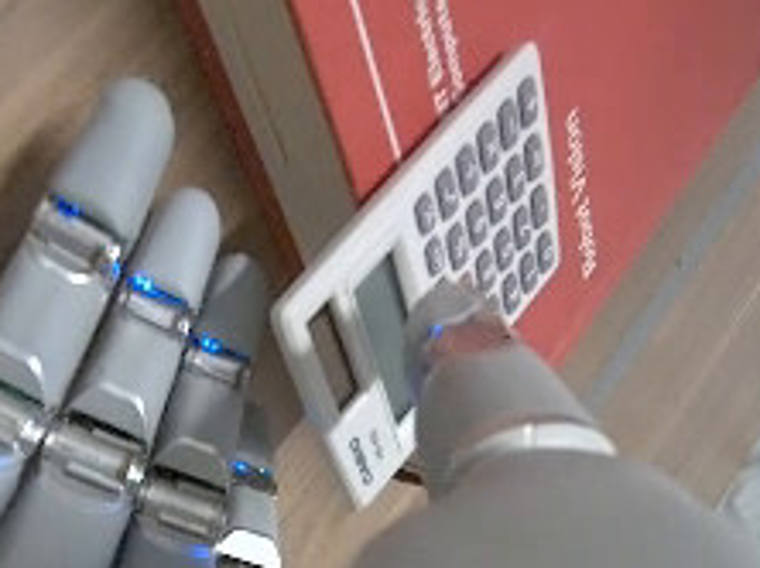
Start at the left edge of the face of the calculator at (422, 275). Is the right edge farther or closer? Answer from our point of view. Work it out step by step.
Normal (right, down, forward): x=0.77, y=0.17, z=-0.62
Result: farther

